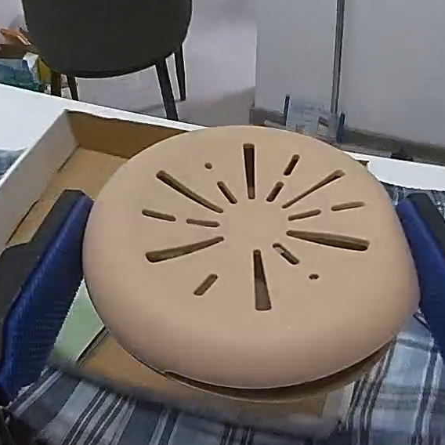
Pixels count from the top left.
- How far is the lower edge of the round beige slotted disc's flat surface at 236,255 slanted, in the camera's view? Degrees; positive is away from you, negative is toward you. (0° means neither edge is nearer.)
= -42
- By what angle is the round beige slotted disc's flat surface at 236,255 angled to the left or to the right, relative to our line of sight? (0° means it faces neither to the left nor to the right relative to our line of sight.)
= 2 deg to the left
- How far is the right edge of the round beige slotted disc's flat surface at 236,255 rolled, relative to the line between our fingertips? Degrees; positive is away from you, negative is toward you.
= -1
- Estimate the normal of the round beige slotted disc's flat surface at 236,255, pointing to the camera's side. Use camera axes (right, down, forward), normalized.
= [-0.04, -0.72, -0.69]
